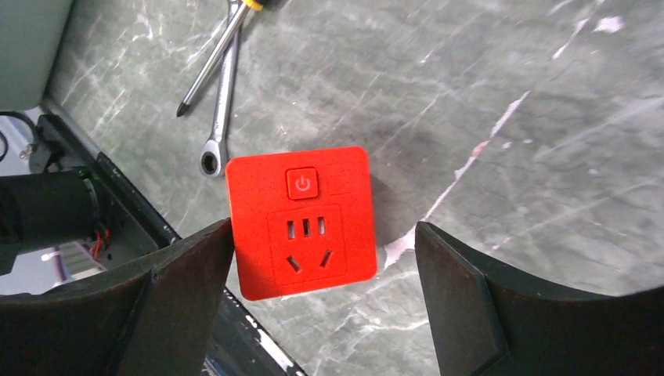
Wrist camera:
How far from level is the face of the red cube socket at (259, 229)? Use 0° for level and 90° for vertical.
40 degrees
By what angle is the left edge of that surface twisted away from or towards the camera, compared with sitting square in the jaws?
towards by 14 degrees
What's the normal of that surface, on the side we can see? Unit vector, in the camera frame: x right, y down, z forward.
(0.22, 0.06, -0.97)
